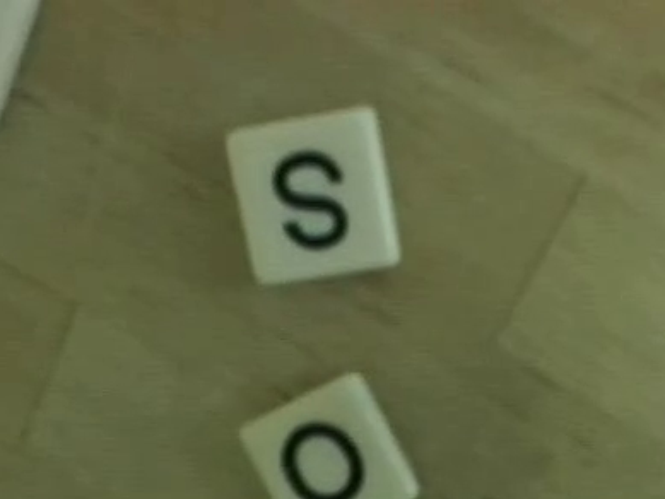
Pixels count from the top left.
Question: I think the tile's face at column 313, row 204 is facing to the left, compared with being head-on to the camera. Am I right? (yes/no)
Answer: Yes.

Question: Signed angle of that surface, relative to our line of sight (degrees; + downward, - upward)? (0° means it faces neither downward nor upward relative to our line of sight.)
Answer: 4

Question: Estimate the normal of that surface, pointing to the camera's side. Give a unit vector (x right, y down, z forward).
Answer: (-0.24, 0.09, -0.97)

